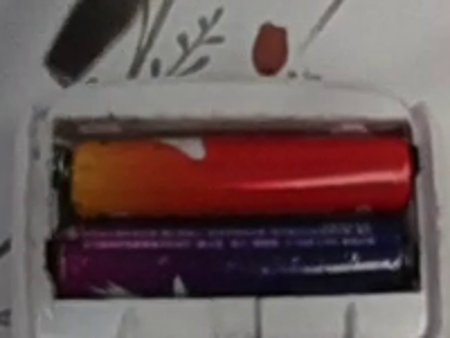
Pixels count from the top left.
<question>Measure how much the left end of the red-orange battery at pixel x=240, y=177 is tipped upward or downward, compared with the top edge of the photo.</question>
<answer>Downward by 1°.</answer>
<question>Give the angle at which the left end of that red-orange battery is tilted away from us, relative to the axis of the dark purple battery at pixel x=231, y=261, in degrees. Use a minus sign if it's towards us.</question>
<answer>1</answer>
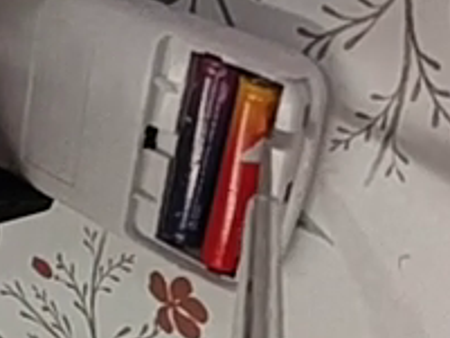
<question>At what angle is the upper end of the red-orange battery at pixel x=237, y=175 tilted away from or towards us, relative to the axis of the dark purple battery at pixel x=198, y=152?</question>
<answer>Away from us by 1°.</answer>
